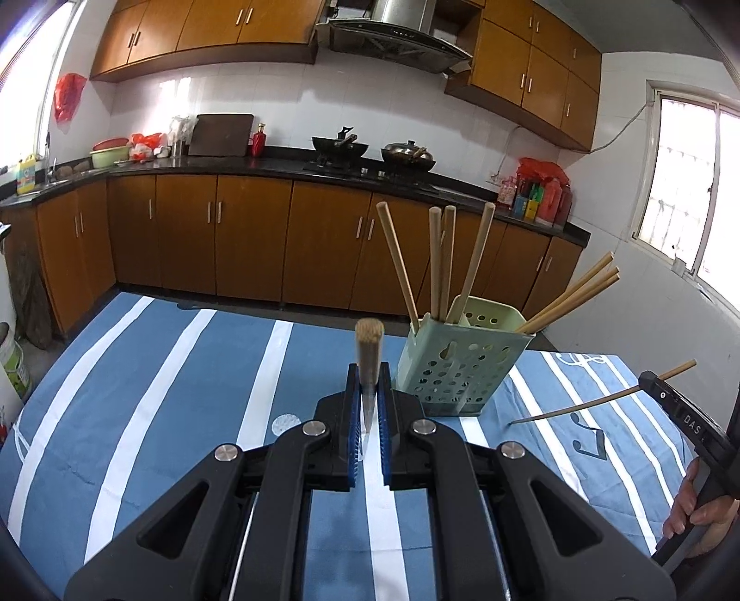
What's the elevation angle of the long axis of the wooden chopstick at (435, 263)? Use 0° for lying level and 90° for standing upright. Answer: 60 degrees
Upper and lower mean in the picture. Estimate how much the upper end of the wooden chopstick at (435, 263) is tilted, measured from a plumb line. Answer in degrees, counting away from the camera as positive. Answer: -27
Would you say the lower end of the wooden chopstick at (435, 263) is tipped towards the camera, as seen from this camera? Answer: no
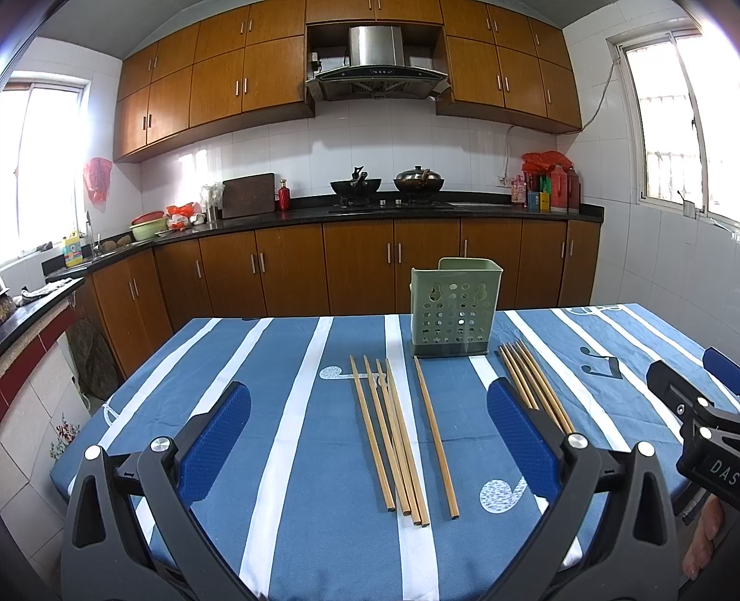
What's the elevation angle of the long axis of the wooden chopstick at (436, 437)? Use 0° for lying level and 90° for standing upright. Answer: 0 degrees
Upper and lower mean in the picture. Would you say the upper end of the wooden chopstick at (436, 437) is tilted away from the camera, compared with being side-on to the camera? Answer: yes
